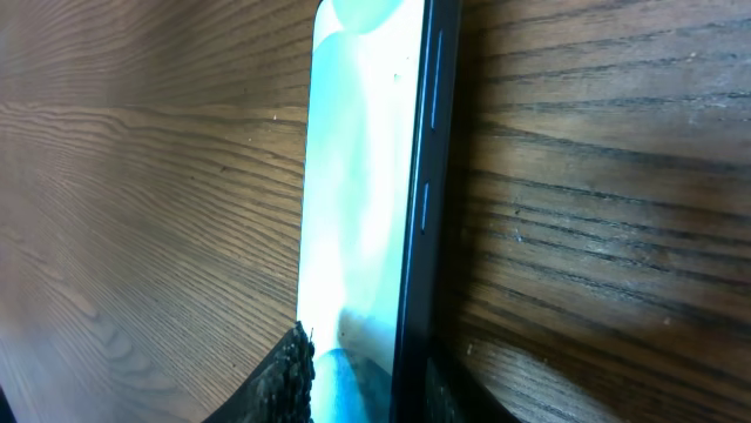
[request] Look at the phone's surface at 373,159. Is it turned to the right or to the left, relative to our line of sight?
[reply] Left
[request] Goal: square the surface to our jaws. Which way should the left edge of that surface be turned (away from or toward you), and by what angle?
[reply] Turn it 41 degrees toward me
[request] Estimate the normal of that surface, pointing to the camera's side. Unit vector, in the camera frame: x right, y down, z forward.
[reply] x=-0.65, y=0.00, z=-0.76
